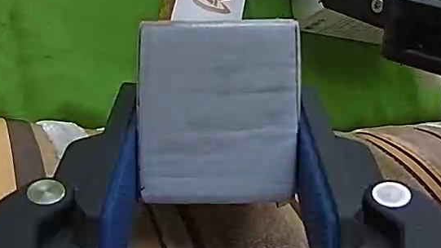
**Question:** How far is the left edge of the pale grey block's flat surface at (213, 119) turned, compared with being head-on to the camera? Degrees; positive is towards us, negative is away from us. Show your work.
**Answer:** Normal (right, down, forward): x=0.10, y=0.00, z=-0.99
Result: 5

